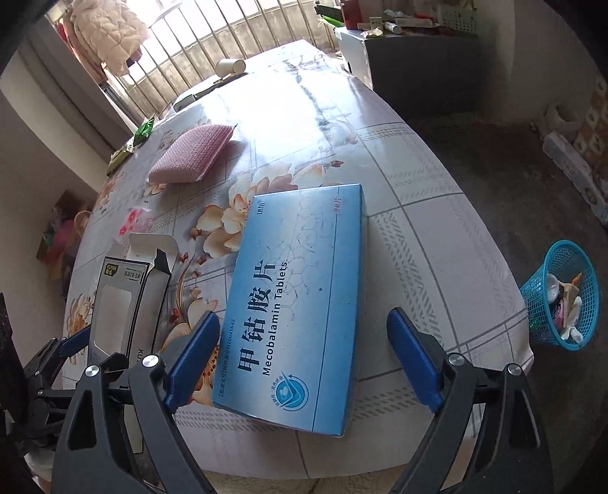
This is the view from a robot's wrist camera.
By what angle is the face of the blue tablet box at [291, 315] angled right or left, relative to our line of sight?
19 deg left.
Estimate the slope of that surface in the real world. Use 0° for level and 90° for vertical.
2 deg.
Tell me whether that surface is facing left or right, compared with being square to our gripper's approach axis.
Left.
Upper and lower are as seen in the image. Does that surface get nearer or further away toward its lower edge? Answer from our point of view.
Nearer.
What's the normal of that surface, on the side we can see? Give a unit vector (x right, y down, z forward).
[-0.26, -0.46, -0.85]
